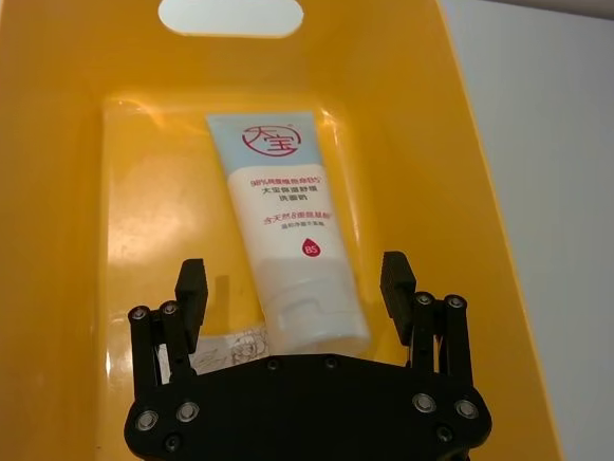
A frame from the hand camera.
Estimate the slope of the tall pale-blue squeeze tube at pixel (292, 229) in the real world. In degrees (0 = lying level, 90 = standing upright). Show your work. Ends: lower (323, 363); upper (263, 99)
Axis, upper to lower (right, down, forward): [0.22, 0.92, -0.31]
Up: [0.23, -0.22, -0.95]
Result: 8 deg.
